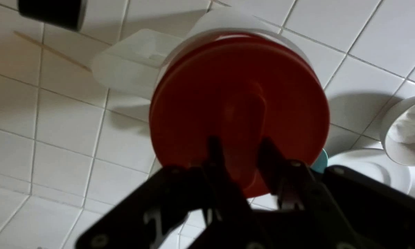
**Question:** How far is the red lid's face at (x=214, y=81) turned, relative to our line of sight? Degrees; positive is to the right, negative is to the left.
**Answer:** 4

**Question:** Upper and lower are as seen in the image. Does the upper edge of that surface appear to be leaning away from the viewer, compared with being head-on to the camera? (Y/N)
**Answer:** N

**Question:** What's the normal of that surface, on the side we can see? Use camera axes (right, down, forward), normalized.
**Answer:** x=0.04, y=0.49, z=-0.87

